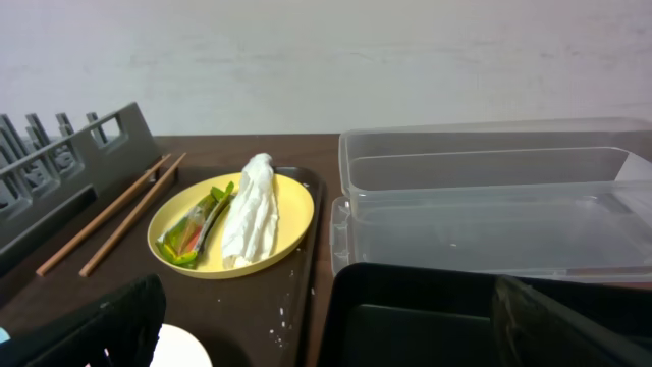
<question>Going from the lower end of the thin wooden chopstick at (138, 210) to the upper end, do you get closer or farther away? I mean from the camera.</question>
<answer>farther away</answer>
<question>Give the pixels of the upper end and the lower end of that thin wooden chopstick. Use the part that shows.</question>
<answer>(186, 153) and (82, 276)</answer>
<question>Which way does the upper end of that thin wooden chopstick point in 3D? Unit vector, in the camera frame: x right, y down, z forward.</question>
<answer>(0.07, -0.57, 0.82)</answer>
